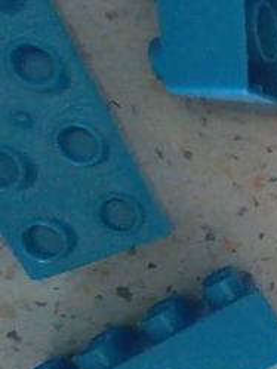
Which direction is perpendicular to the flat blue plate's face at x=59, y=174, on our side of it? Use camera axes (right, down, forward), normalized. x=-0.07, y=0.01, z=-1.00
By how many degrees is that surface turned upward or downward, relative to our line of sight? 0°
